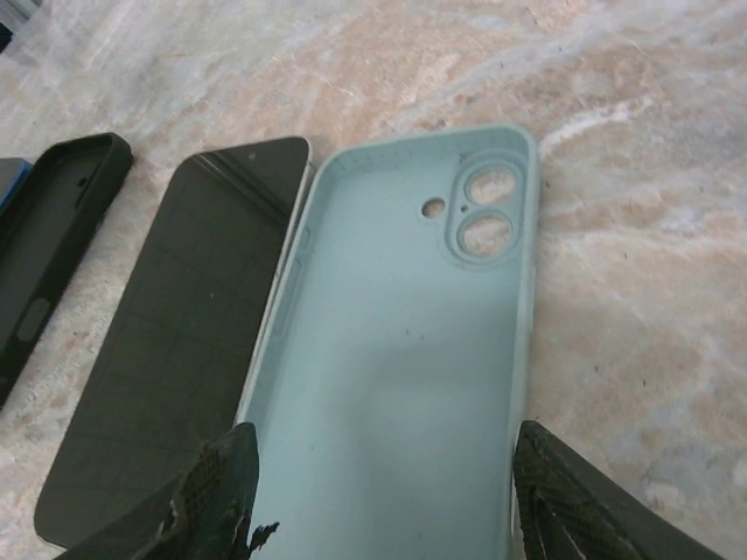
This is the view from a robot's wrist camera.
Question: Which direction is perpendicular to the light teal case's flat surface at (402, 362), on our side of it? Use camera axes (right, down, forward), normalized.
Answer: x=-0.37, y=-0.44, z=-0.82

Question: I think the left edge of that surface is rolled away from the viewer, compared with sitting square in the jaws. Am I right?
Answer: Yes

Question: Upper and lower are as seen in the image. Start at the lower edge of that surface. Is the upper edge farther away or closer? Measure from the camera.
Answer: Farther away

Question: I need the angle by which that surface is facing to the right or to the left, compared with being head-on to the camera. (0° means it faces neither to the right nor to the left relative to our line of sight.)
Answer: 19° left

